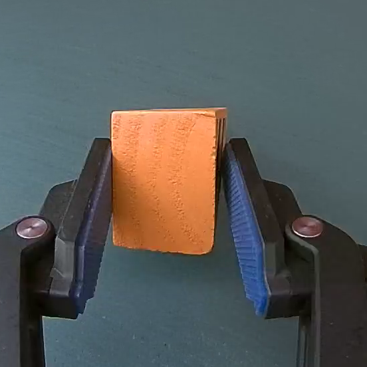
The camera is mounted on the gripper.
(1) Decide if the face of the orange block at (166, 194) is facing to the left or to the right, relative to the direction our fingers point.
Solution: Left
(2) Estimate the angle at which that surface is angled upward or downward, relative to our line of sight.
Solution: Down by 20 degrees
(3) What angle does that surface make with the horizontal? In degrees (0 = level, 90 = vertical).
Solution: 45 degrees
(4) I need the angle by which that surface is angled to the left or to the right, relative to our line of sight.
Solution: Left by 17 degrees
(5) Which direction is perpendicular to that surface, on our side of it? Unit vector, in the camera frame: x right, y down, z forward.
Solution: [-0.23, 0.31, -0.92]
